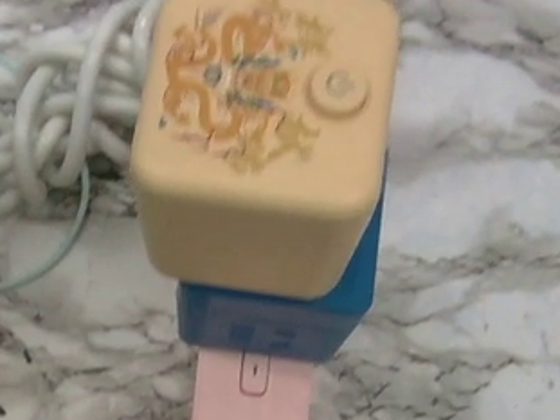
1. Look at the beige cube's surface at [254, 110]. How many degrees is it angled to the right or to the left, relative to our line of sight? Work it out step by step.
Normal (right, down, forward): [0.09, -0.43, -0.90]
Result: to the right by 4 degrees
